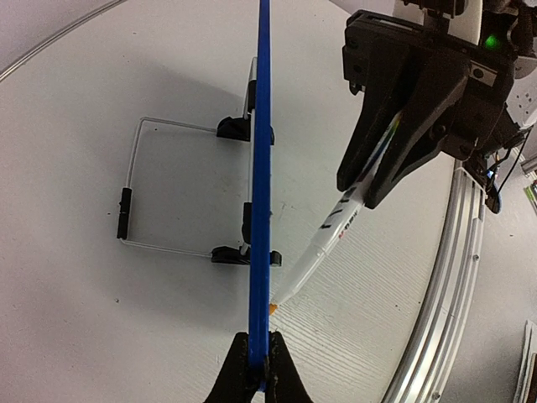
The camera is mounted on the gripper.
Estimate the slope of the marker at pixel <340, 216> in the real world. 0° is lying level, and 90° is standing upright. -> 17°
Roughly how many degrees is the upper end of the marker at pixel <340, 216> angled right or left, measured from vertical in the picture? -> Right by 33°
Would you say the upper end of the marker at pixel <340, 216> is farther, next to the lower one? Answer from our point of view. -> Yes
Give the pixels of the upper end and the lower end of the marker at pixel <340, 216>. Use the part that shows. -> <402, 114> and <270, 314>
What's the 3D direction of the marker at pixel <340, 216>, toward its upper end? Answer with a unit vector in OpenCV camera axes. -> [0.59, -0.79, 0.18]
